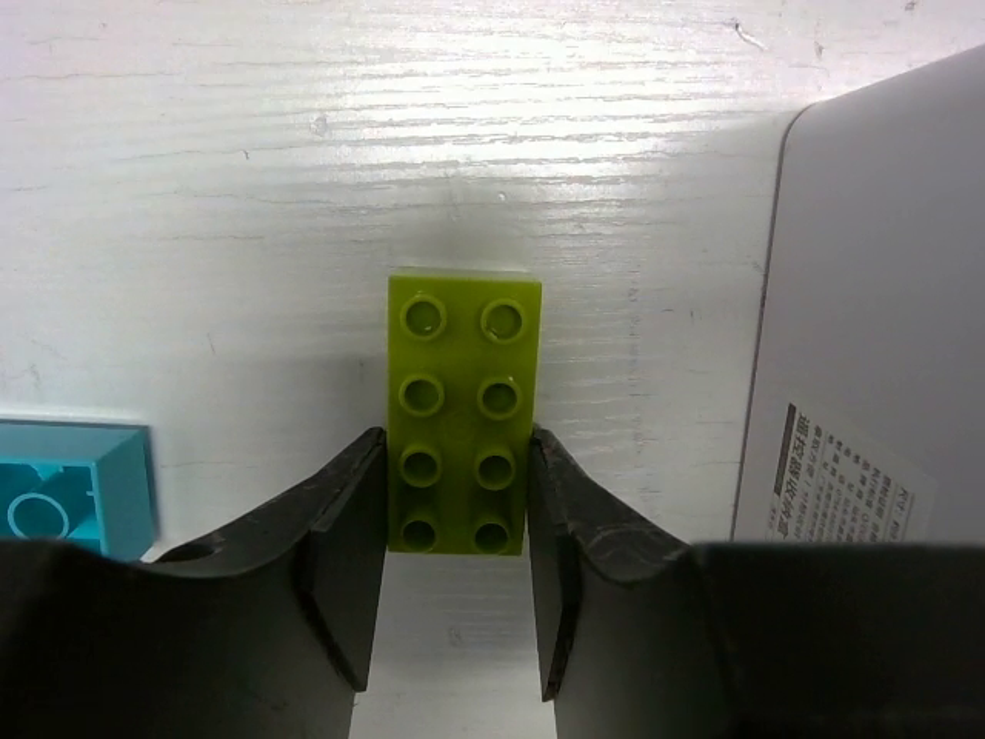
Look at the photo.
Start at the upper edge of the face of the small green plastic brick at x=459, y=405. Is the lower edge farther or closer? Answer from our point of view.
farther
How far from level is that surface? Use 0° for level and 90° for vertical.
3°
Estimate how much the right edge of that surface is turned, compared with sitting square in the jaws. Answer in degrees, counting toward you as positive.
-2
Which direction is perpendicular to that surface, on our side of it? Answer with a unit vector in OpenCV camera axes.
x=0.04, y=0.21, z=-0.98
